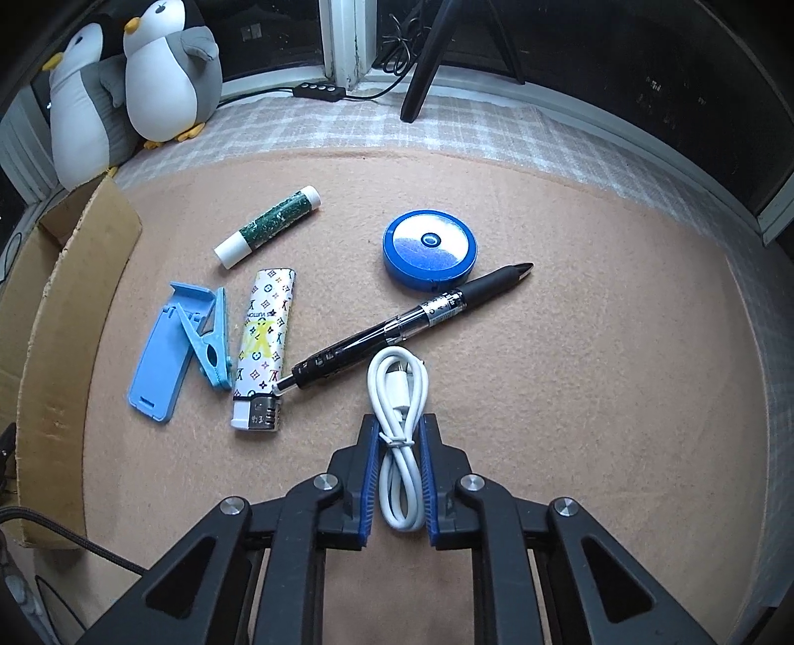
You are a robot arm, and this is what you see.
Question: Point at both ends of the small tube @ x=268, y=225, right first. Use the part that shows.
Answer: x=318, y=193 and x=220, y=261

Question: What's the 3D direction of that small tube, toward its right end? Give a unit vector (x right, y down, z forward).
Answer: [0.73, -0.61, 0.30]

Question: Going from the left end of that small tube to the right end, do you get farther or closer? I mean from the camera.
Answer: farther

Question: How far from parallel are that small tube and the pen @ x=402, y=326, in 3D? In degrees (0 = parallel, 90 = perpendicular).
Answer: 15°

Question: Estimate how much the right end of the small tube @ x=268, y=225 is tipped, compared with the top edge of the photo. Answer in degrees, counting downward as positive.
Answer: -35

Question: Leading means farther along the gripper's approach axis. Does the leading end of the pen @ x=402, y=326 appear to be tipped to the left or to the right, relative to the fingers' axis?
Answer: to the right

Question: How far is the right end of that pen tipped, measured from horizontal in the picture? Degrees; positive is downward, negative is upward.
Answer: -25

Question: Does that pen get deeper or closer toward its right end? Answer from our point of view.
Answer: deeper

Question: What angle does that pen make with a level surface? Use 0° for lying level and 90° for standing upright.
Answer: 1°

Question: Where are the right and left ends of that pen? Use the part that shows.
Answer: x=533, y=265 and x=271, y=389

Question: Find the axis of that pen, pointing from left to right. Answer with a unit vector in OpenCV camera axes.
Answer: [0.88, -0.41, 0.25]

